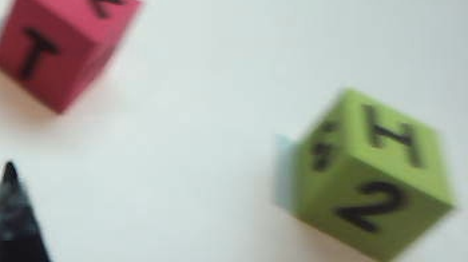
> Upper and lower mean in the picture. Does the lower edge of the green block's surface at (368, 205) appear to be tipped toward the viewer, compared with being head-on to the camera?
no
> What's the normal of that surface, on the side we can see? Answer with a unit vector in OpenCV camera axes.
(-0.11, 0.65, -0.75)
